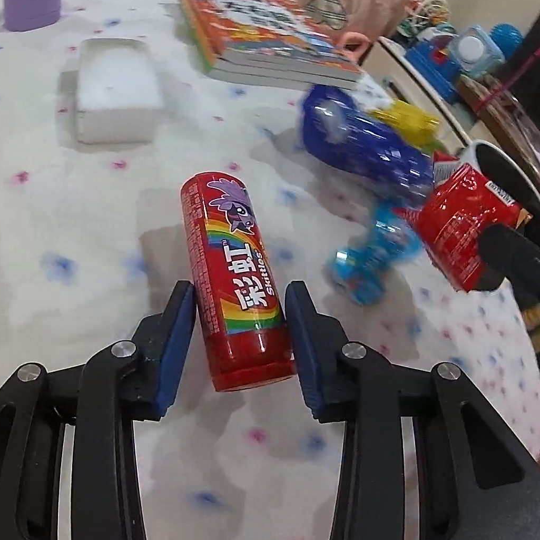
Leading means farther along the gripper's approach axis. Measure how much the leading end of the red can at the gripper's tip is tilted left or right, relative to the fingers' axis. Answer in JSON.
{"direction": "left", "degrees": 14}

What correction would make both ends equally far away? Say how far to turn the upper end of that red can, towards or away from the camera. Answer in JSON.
{"turn": "towards", "degrees": 28}

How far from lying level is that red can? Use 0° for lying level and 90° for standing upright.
5°.

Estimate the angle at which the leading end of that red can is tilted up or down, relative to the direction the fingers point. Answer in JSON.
{"direction": "up", "degrees": 37}

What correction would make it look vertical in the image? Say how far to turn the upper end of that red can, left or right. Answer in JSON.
{"turn": "right", "degrees": 12}

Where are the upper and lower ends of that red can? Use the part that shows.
(211, 171) and (257, 386)

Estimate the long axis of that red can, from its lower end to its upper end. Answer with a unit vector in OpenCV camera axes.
x=-0.24, y=-0.88, z=0.42

